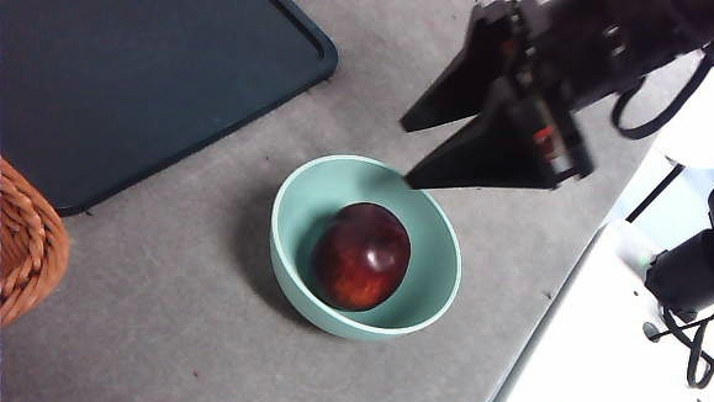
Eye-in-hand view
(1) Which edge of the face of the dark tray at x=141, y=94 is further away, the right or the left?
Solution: Right.
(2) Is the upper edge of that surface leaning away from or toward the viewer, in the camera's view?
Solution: Away.
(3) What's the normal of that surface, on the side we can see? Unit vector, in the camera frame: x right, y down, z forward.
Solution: (0.38, -0.55, -0.74)
